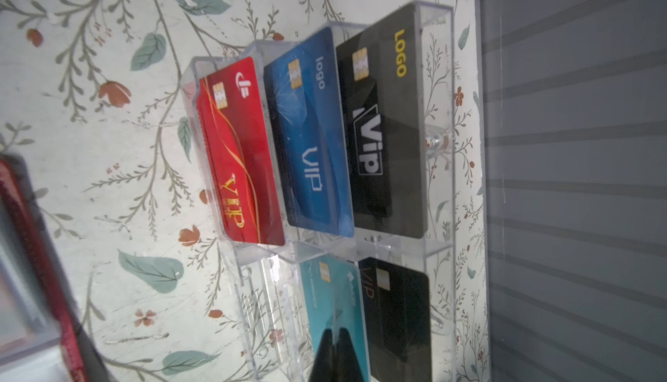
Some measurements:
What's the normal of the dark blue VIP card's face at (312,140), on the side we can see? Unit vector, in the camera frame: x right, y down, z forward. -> x=-0.66, y=0.21, z=-0.72
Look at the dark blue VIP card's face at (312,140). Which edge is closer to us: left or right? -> right
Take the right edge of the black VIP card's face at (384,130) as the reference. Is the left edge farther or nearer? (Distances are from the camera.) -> farther
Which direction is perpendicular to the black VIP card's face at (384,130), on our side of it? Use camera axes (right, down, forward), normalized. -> x=-0.70, y=0.21, z=-0.69
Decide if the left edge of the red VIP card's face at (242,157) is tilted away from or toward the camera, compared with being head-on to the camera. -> away
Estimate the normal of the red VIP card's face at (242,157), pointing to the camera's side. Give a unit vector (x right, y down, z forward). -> x=-0.48, y=0.20, z=-0.86
